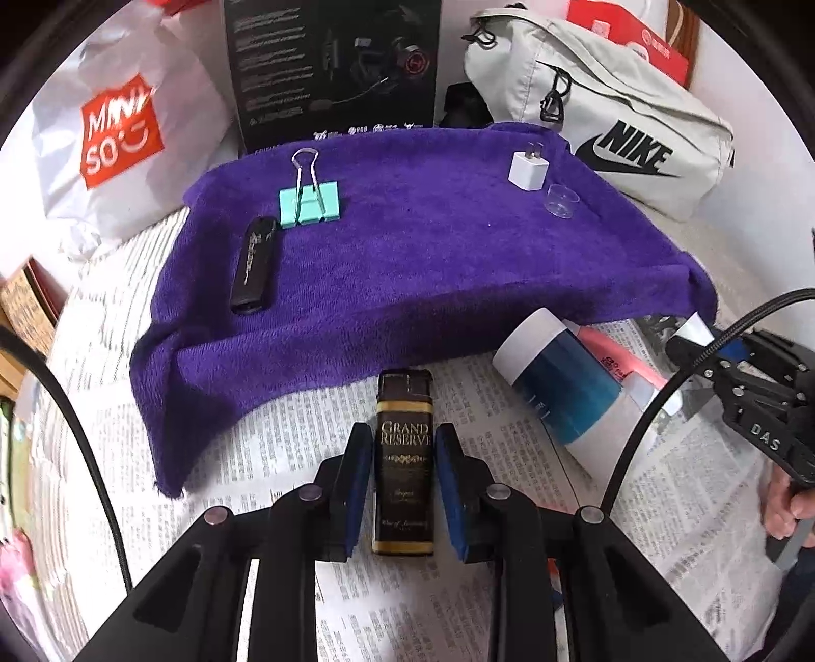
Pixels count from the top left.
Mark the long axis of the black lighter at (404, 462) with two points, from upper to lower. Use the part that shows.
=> (406, 369) and (402, 555)
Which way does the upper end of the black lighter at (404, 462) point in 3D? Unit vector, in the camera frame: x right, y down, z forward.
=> x=0.01, y=-0.84, z=0.54
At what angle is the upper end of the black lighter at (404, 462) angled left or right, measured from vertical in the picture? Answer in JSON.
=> {"direction": "right", "degrees": 1}
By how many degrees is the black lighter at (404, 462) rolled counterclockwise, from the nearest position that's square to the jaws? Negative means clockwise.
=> -2
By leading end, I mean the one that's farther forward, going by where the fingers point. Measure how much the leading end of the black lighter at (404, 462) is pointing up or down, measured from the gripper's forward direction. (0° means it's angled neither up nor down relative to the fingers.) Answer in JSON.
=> {"direction": "up", "degrees": 46}
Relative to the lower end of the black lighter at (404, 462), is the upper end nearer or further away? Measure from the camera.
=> Further away
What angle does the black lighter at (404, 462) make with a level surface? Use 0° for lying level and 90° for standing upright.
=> 2 degrees
